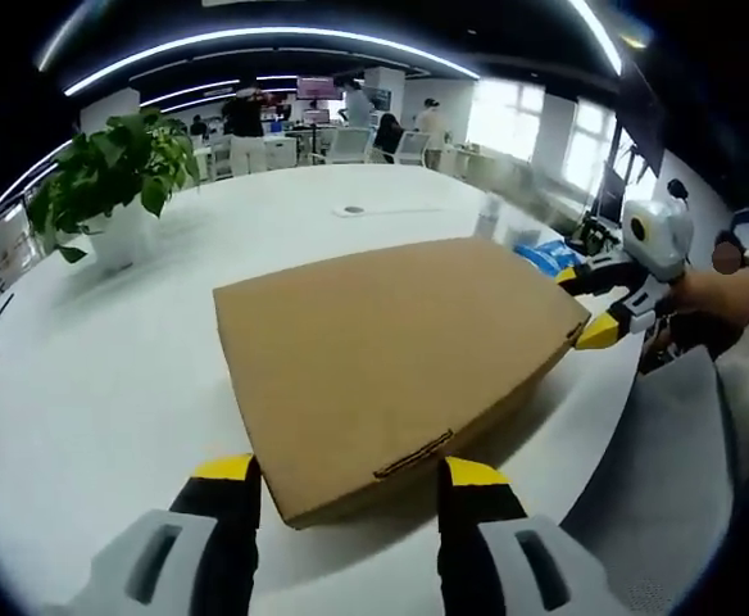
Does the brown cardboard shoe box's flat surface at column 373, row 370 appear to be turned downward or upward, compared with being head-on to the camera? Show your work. Normal (right, down, forward): x=0.11, y=-0.77, z=-0.63
Result: Up
